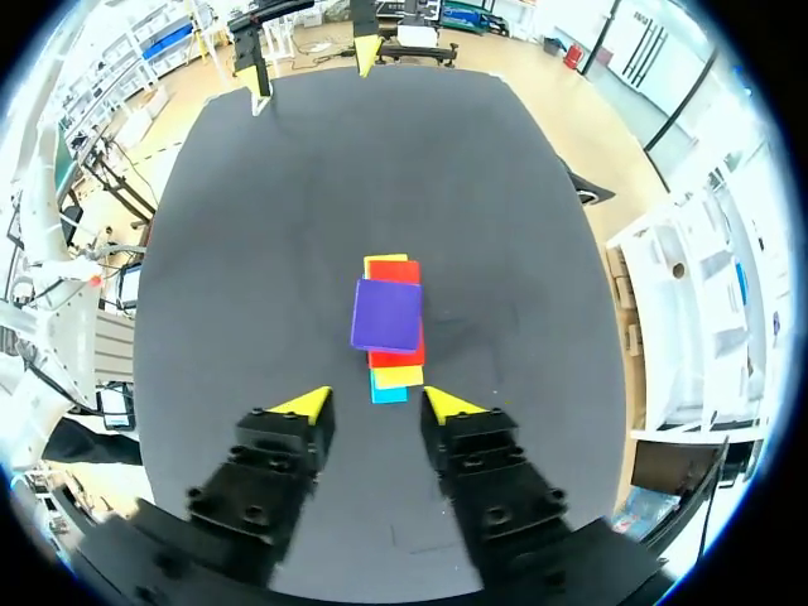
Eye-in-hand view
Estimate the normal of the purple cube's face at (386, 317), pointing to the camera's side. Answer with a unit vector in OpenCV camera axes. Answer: x=0.14, y=-0.27, z=-0.95
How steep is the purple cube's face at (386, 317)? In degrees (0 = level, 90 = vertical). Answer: 3°
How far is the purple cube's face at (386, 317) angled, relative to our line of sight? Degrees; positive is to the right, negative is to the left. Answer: 4
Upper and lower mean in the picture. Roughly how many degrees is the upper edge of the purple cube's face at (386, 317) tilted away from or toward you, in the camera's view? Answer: away from me by 13°
